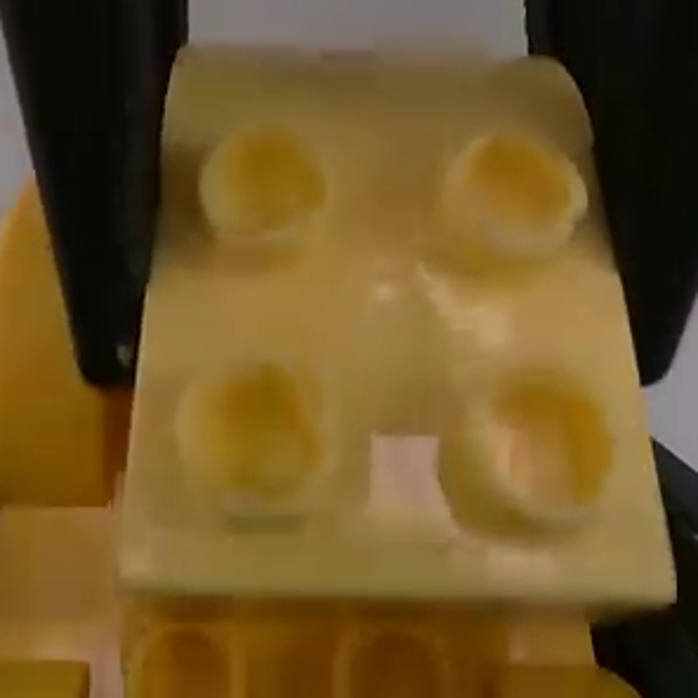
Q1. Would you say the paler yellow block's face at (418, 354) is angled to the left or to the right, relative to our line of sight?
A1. To the right.

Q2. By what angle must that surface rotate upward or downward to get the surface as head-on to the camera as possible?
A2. Turn it 12 deg downward.

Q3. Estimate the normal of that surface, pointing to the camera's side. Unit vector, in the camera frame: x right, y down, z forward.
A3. x=0.10, y=-0.21, z=-0.97

